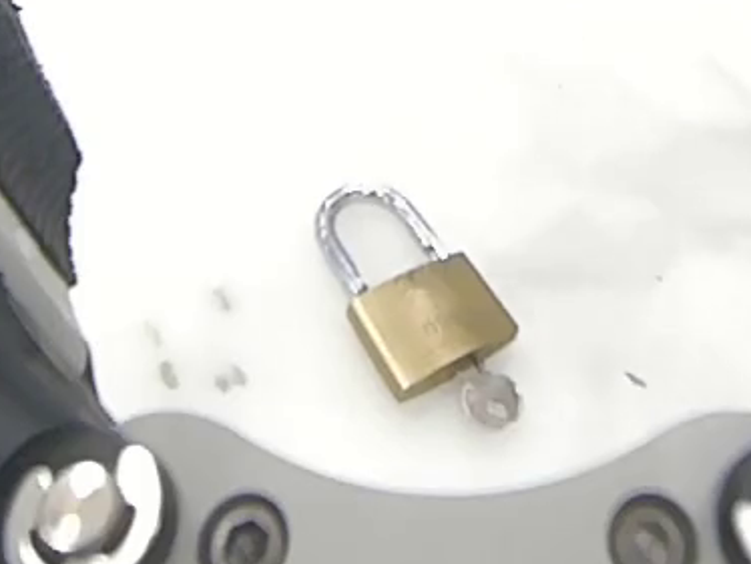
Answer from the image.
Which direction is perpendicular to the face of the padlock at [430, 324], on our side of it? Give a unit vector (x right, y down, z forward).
(0.15, -0.54, -0.83)
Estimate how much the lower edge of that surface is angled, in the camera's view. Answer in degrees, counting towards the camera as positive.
31
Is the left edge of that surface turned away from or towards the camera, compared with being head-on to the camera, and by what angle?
towards the camera by 13 deg
